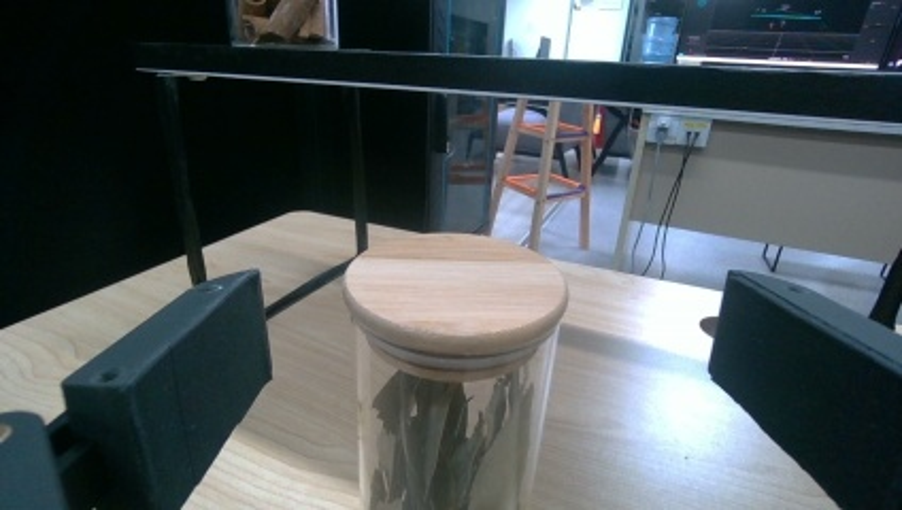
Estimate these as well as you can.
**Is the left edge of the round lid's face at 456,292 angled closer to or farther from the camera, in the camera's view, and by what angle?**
4° closer.

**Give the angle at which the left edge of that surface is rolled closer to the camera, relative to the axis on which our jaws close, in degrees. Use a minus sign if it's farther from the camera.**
1

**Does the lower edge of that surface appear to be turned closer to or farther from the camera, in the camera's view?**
Closer.

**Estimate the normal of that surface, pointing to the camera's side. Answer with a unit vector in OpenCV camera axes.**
[0.03, -0.89, -0.45]

